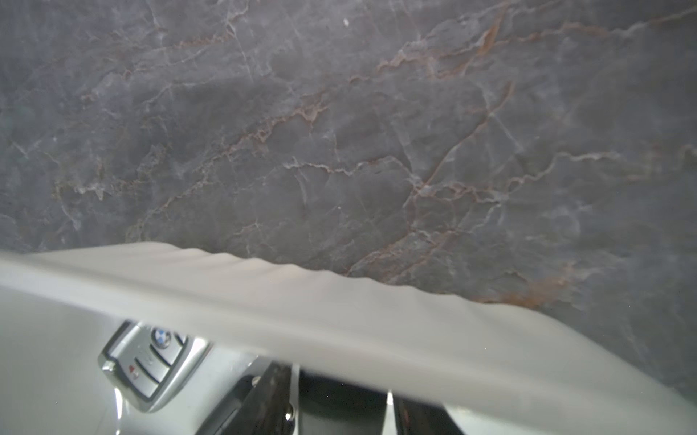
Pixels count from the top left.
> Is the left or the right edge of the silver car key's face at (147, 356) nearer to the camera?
right
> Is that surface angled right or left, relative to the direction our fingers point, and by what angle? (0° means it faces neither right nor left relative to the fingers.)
left by 12 deg
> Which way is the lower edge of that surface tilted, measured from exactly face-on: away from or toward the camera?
away
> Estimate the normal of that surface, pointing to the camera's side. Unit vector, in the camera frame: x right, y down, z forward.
x=-0.18, y=0.09, z=-0.98
